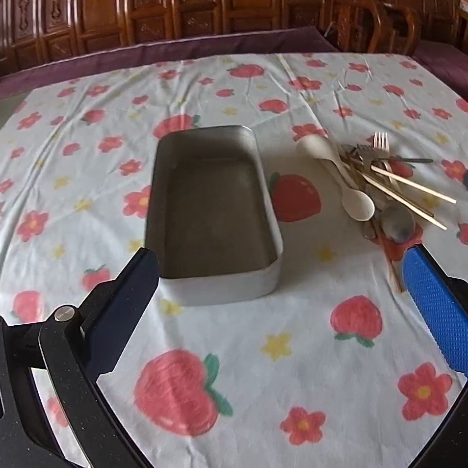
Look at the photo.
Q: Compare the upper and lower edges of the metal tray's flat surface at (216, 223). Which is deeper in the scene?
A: Upper.
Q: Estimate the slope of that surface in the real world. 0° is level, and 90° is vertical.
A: 1 degree.
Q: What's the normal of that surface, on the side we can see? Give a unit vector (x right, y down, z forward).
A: x=-0.07, y=-0.58, z=-0.81
